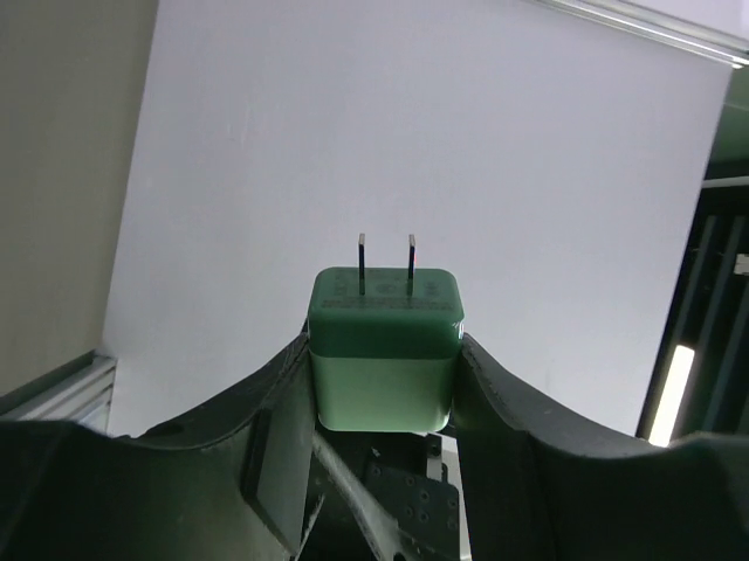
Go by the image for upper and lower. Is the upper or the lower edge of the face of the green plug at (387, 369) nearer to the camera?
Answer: upper
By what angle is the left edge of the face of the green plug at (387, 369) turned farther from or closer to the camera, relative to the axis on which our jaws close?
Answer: 0 deg
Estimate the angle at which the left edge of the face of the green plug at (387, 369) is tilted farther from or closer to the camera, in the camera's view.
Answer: 0 deg
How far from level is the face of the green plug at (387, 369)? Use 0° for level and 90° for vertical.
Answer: 89 deg
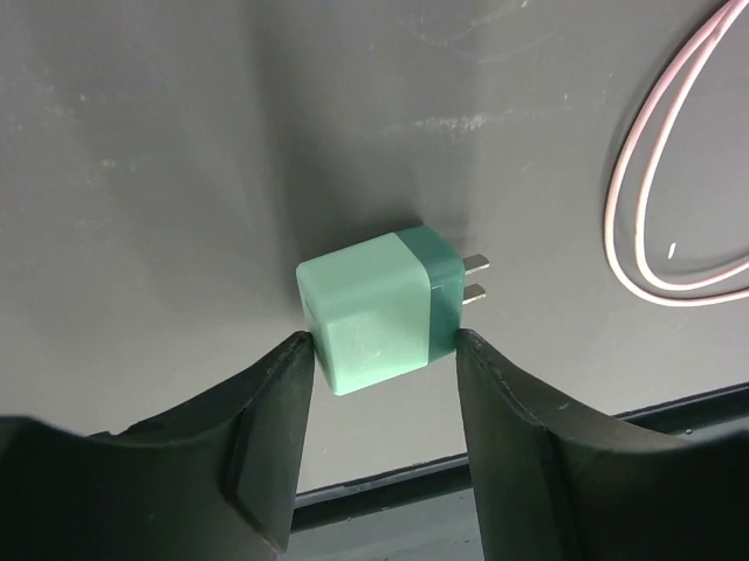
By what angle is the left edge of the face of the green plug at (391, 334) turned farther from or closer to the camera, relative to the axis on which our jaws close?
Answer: 20 deg closer
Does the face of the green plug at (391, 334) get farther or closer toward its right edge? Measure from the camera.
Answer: farther
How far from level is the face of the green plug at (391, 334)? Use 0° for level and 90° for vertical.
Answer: 7 deg
